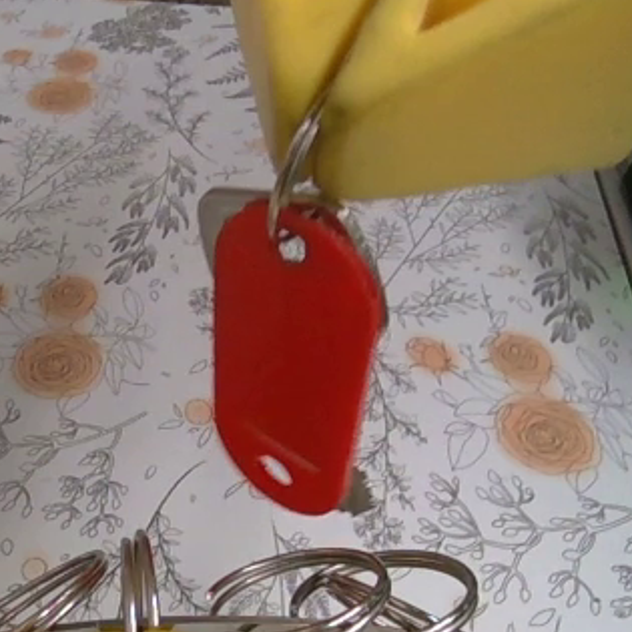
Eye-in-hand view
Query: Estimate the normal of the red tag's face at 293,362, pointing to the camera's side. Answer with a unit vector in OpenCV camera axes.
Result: x=-0.51, y=0.51, z=-0.69
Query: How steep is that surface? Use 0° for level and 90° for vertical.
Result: 88 deg
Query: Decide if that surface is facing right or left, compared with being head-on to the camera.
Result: left
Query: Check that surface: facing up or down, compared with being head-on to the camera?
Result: down
